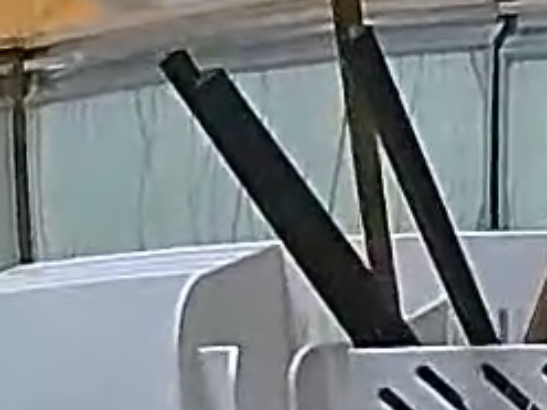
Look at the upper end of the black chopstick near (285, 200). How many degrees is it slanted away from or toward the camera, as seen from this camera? Away from the camera by 4 degrees
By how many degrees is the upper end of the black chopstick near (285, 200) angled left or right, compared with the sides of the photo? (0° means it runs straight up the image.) Left by 35 degrees
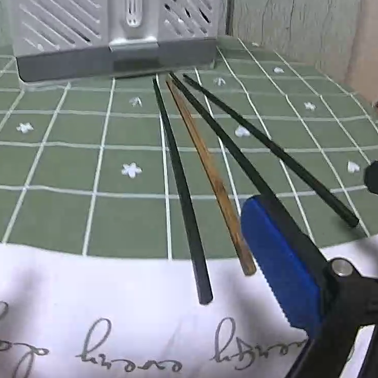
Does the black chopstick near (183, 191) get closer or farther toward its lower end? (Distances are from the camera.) Closer
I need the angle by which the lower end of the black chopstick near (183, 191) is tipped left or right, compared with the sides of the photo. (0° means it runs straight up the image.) Right by 13 degrees
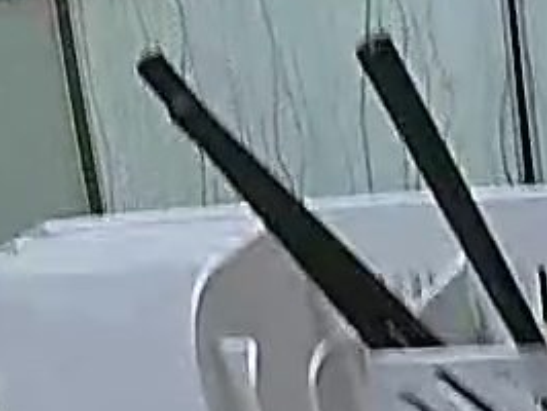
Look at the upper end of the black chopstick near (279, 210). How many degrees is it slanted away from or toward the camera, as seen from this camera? 0 degrees
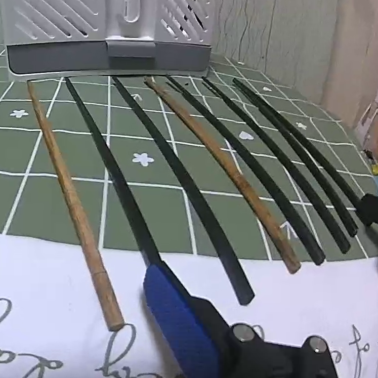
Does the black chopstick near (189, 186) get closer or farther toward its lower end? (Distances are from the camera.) Closer
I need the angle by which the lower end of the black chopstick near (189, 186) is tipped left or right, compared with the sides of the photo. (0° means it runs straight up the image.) Right by 31 degrees
